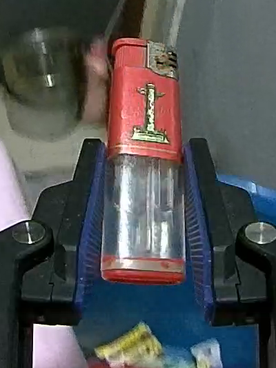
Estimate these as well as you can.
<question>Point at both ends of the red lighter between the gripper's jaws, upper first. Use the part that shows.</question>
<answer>(145, 37) and (145, 284)</answer>
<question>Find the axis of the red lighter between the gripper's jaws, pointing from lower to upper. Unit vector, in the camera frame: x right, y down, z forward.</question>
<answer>[0.01, -0.94, 0.35]</answer>
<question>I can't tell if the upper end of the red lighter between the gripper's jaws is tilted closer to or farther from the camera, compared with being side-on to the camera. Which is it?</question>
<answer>Farther.</answer>
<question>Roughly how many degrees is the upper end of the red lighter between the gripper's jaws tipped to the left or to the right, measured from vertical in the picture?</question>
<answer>0 degrees.</answer>
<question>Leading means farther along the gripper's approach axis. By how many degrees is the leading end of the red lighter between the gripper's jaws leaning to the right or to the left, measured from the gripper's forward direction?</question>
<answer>1 degree right.</answer>
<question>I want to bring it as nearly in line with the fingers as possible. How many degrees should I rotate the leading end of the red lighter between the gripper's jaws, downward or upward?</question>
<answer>Turn it 35 degrees down.</answer>
